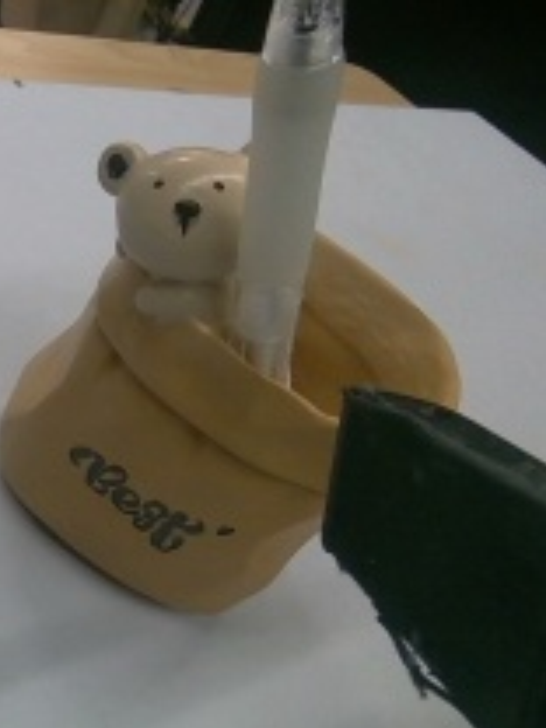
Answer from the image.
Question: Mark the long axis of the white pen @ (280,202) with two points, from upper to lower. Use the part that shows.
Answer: (310,0) and (253,380)

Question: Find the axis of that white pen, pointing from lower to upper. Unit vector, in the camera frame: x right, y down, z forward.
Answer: [0.11, -0.69, -0.71]

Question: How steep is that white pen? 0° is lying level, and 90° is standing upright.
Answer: 64 deg

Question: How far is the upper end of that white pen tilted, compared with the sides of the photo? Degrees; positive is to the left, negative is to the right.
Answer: -8

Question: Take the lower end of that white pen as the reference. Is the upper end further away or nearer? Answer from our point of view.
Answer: Nearer

